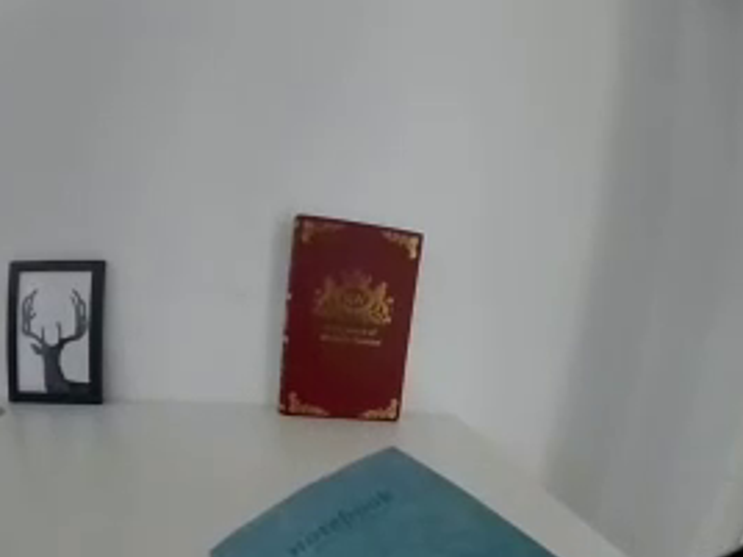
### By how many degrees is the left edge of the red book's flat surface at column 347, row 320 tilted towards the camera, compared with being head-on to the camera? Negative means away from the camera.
5

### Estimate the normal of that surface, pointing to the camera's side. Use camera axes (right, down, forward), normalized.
[0.14, -0.06, -0.99]

